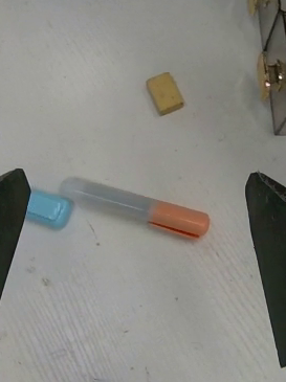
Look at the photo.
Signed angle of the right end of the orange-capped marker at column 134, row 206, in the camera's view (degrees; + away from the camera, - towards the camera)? -16
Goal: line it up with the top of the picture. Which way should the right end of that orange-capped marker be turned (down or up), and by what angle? turn it up by 16 deg
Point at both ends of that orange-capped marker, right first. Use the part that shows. column 208, row 228 and column 60, row 185
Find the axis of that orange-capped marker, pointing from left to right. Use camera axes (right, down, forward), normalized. (0.93, 0.26, -0.26)
